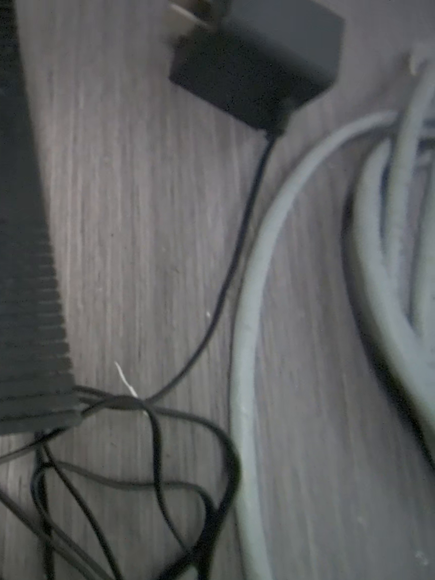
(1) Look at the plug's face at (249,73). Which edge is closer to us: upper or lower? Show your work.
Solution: Normal (right, down, forward): (-0.08, 0.87, -0.48)
Result: The upper edge.
